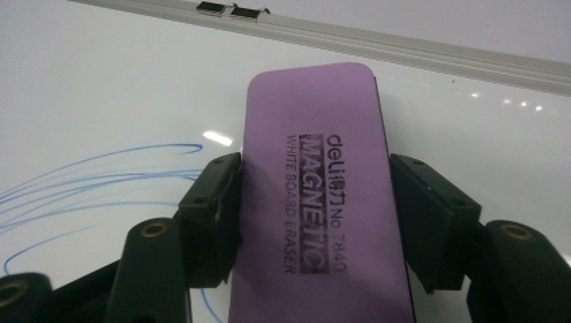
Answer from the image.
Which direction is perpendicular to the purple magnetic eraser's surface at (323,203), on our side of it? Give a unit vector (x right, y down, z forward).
x=-0.13, y=-0.37, z=-0.92
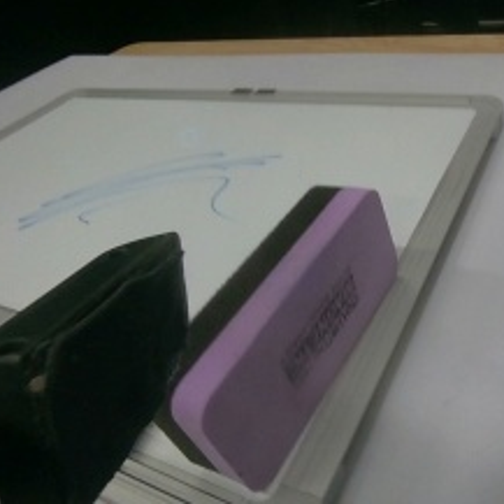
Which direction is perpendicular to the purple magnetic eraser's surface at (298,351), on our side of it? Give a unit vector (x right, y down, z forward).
x=0.72, y=0.11, z=-0.69
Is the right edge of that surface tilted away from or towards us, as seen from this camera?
away
